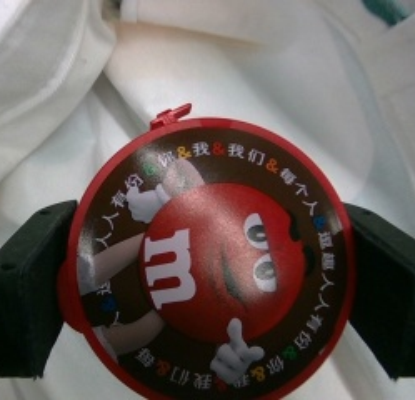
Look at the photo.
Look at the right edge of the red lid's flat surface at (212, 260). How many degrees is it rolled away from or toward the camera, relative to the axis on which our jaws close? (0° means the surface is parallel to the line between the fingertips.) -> away from the camera by 2°
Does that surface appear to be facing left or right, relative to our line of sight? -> right
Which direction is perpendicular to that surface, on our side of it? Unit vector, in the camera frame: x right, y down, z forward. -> [0.15, -0.08, -0.99]
